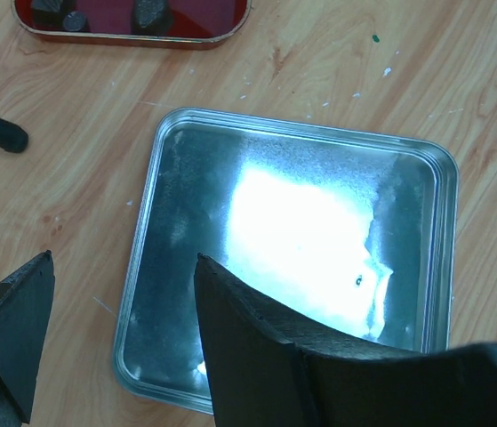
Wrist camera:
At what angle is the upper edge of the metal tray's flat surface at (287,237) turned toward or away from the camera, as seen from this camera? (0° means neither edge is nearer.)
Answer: away from the camera by 7°
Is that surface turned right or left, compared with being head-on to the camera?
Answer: right
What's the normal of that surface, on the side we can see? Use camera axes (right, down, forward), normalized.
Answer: [0.19, -0.17, -0.97]
